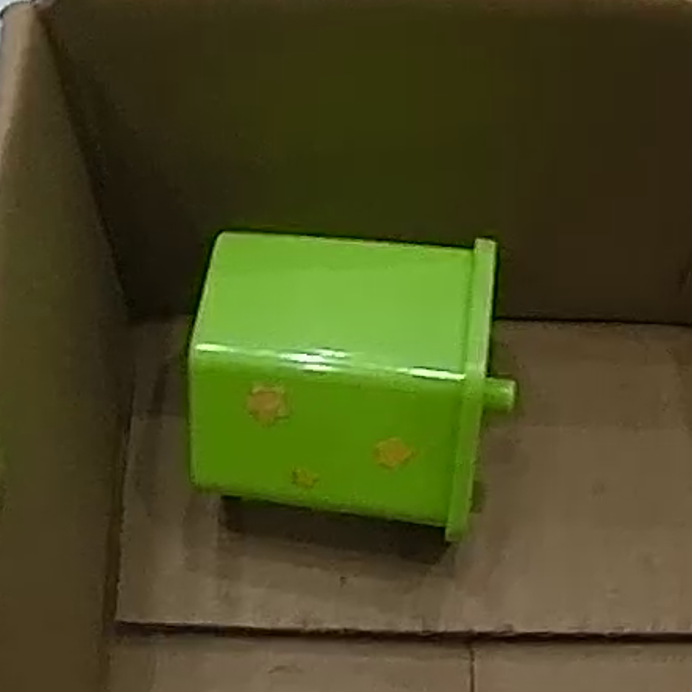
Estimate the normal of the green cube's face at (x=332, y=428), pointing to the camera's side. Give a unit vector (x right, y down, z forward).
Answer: x=-0.17, y=0.49, z=-0.86
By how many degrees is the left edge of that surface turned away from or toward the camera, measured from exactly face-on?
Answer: 12° away from the camera
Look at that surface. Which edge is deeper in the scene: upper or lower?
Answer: the lower edge
